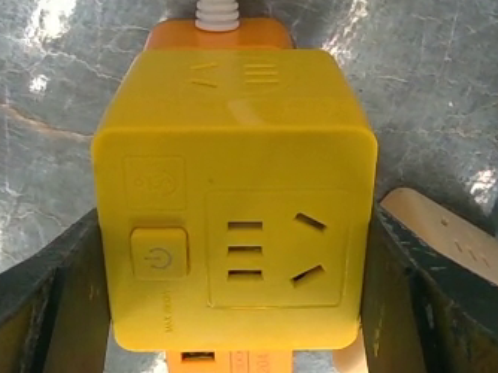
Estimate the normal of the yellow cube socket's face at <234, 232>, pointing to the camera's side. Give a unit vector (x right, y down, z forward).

(0.00, 0.44, -0.90)

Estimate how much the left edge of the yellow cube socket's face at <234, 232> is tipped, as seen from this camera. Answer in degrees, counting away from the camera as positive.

1

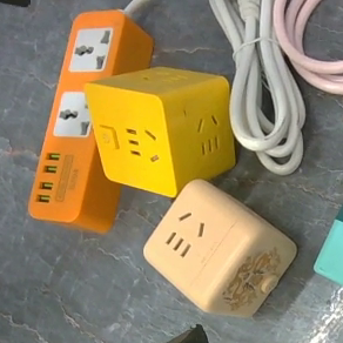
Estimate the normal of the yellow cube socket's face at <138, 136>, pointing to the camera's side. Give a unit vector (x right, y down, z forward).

(-0.65, 0.33, -0.68)

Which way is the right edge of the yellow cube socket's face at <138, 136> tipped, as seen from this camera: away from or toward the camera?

toward

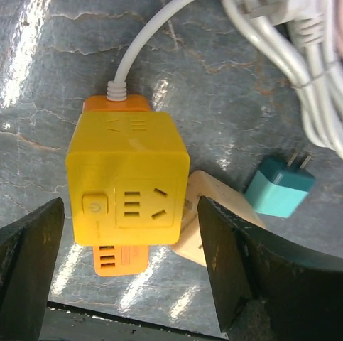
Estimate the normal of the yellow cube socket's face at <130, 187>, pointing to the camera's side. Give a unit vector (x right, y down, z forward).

(0.19, 0.47, -0.86)

